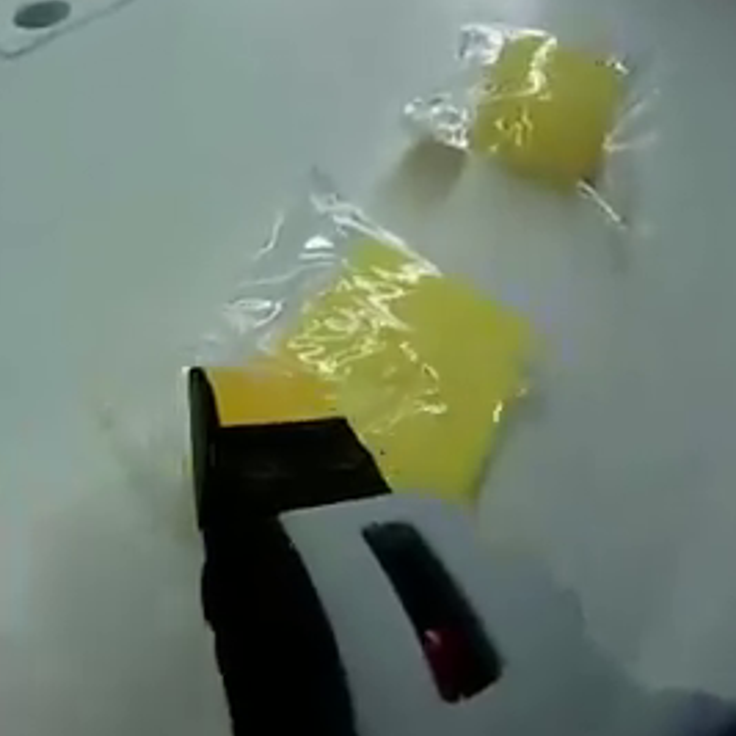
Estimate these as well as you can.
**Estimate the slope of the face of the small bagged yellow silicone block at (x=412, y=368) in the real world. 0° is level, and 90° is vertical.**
0°

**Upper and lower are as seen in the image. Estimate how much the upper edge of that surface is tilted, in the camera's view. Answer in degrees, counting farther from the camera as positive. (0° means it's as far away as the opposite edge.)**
29

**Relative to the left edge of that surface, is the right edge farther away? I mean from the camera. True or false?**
true

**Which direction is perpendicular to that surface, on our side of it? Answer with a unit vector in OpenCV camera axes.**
(0.23, -0.46, -0.86)

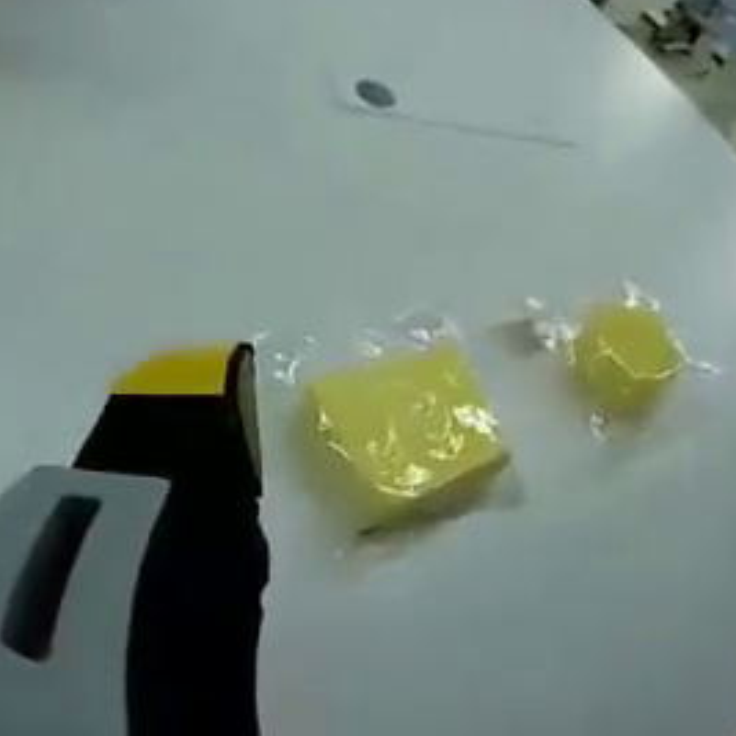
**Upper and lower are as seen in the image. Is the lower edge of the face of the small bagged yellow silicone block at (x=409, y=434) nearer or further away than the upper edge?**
nearer

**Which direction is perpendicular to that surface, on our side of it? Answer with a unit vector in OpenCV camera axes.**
(0.31, -0.48, -0.82)

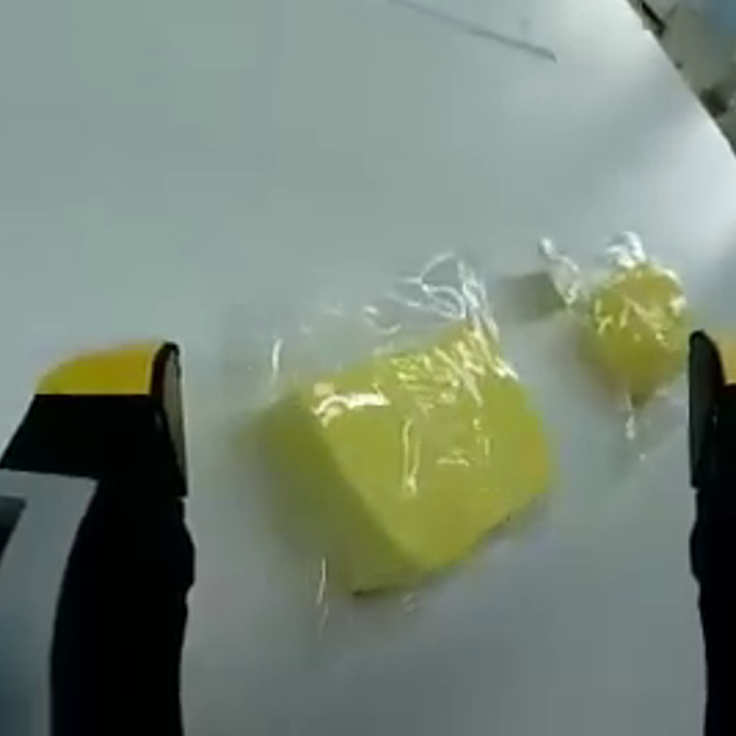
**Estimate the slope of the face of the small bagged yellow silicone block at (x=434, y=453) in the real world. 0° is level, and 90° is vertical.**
1°

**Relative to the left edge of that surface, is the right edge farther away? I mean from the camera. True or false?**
true

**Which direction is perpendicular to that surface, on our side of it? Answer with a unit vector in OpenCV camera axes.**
(0.52, -0.32, -0.80)

